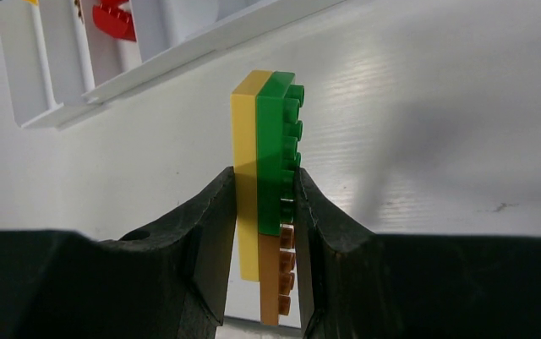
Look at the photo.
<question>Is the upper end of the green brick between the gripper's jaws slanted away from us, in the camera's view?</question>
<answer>No</answer>
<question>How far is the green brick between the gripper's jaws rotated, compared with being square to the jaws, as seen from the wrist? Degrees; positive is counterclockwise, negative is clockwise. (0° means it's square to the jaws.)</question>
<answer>-3</answer>
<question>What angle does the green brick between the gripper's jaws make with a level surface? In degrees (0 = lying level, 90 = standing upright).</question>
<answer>11°</answer>
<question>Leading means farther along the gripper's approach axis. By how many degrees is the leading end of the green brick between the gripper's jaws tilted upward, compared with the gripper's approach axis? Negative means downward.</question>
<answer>60</answer>
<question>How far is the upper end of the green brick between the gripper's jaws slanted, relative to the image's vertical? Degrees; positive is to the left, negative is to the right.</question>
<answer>-2</answer>
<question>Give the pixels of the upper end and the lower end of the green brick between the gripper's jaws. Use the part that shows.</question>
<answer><281, 72> and <274, 235></answer>
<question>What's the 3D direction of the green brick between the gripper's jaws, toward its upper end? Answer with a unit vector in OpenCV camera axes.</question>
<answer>x=0.03, y=-0.89, z=-0.45</answer>
